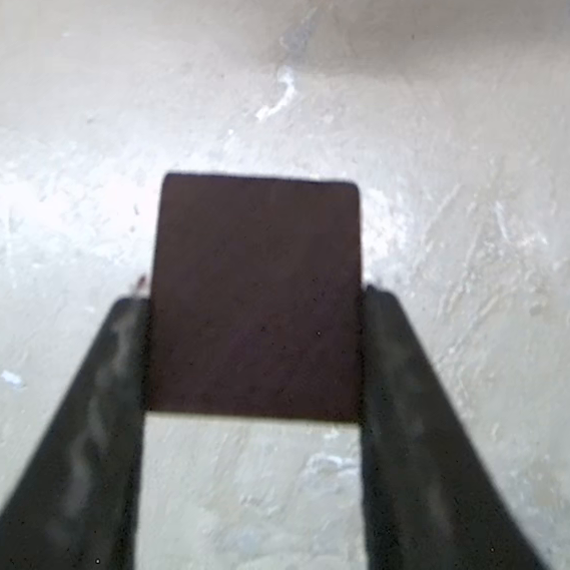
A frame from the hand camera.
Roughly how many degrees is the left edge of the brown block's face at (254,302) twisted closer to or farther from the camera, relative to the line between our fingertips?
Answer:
Farther by 2 deg.
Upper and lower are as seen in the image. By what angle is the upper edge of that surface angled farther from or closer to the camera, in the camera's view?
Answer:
Farther by 2 deg.
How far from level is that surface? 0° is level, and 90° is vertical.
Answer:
35 deg.
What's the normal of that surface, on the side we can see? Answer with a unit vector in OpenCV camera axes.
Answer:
x=0.01, y=-0.06, z=-1.00
